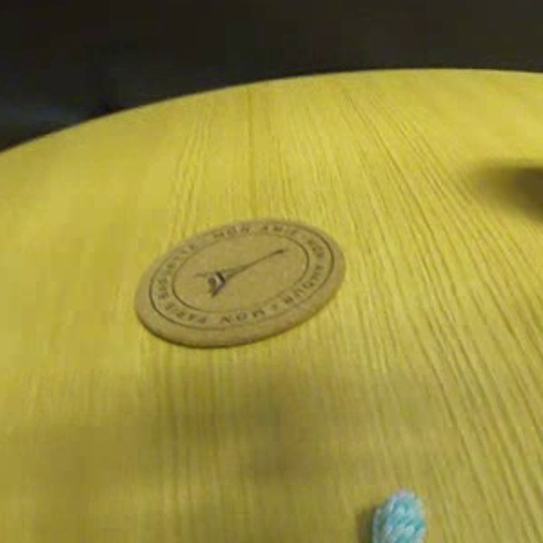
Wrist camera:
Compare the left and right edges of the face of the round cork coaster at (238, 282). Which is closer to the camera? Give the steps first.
Normal (right, down, forward): (-0.14, -0.77, -0.62)
Result: the right edge
